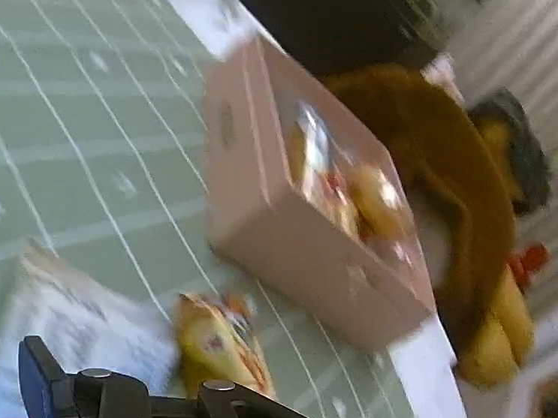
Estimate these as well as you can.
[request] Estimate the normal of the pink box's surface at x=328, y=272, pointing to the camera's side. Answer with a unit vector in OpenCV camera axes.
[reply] (0.12, 0.68, -0.72)
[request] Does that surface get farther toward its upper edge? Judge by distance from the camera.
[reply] No
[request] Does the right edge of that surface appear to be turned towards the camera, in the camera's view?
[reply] No
